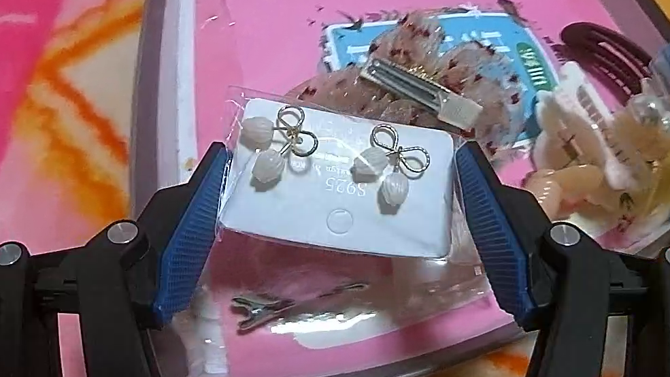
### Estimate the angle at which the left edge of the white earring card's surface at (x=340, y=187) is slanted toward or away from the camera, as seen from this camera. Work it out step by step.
Normal (right, down, forward): [0.13, -0.23, -0.96]
Result: 8 deg toward

